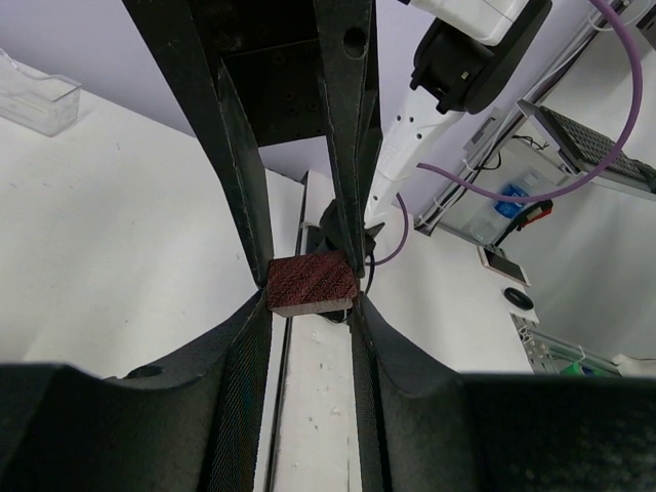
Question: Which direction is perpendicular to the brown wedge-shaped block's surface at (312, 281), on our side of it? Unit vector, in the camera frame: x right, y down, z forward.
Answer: [-0.09, -0.83, -0.55]

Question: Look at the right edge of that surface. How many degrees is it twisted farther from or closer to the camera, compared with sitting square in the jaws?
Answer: closer to the camera by 6 deg

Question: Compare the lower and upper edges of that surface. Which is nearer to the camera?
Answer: the lower edge

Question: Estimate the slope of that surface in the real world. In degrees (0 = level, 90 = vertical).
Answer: 33 deg

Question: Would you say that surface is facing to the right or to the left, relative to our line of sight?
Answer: to the left

